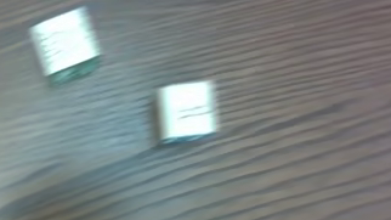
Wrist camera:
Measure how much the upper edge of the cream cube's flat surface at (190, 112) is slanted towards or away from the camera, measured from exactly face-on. 12° away
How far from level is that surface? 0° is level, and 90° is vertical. 3°
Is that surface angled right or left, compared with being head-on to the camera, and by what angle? 18° right
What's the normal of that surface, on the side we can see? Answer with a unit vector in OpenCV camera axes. (0.31, -0.20, -0.93)
